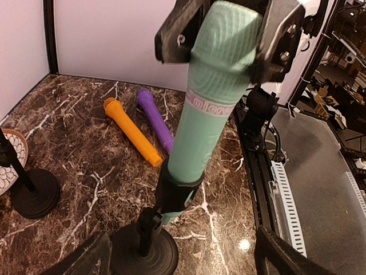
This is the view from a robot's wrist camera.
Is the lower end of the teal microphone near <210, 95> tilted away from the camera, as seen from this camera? yes
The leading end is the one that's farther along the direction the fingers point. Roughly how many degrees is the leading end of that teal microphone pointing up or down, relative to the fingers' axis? down by 72°
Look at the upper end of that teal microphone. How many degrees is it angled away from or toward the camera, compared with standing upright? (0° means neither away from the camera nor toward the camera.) away by 2°
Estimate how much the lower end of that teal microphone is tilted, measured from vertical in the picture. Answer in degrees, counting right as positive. -16
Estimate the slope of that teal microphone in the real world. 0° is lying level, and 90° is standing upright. 87°
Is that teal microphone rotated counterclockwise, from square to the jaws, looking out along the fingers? no
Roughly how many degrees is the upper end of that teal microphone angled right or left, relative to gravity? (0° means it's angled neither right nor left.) left by 2°
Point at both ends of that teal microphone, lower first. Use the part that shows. <182, 186> and <235, 4>
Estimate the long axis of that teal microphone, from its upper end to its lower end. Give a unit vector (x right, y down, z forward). x=-0.18, y=0.74, z=0.65
